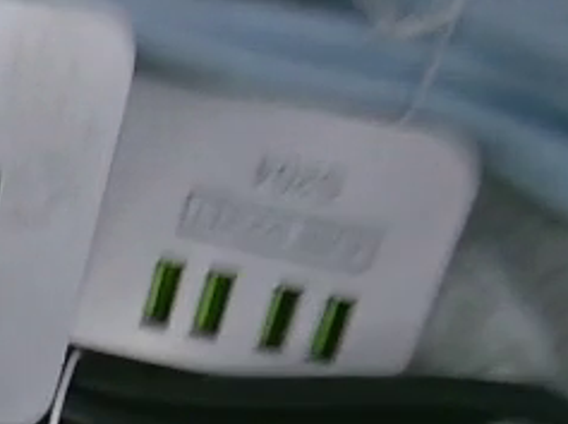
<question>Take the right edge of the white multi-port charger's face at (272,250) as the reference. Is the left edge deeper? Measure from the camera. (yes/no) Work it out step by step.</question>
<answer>Normal (right, down, forward): [0.20, 0.07, -0.98]
Result: no</answer>
